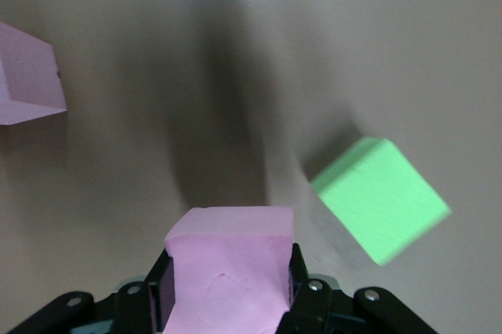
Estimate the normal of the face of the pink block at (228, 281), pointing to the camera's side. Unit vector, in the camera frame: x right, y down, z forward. [-0.08, 0.09, -0.99]
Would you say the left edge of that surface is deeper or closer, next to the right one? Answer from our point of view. deeper
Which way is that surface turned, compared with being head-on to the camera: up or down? down
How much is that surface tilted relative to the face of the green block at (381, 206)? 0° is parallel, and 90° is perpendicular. 2 degrees
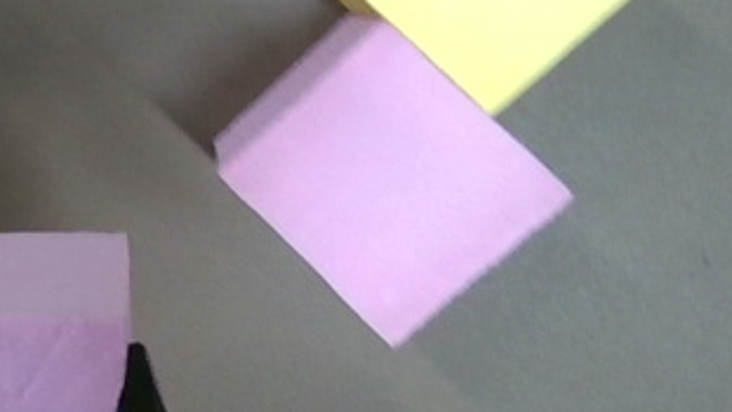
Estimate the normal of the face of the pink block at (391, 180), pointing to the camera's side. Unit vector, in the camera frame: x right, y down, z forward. [0.13, 0.20, -0.97]
